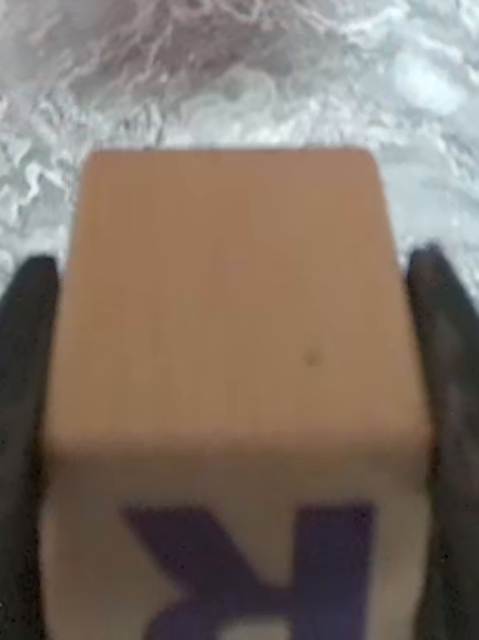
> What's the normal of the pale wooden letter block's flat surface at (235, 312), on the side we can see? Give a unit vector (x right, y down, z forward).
(0.02, -0.71, -0.70)
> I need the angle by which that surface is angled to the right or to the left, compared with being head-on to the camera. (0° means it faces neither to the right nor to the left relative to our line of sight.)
1° right
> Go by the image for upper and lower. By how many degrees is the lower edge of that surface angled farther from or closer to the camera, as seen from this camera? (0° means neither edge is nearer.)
46° closer
